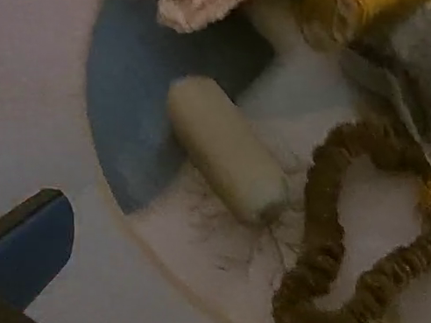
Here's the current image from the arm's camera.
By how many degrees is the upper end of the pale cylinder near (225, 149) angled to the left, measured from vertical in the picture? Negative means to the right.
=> 33
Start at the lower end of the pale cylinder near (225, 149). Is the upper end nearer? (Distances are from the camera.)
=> No.
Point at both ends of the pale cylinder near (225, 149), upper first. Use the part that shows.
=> (180, 79) and (272, 218)
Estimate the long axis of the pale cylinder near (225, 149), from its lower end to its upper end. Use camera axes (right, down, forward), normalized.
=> (-0.50, -0.78, 0.37)
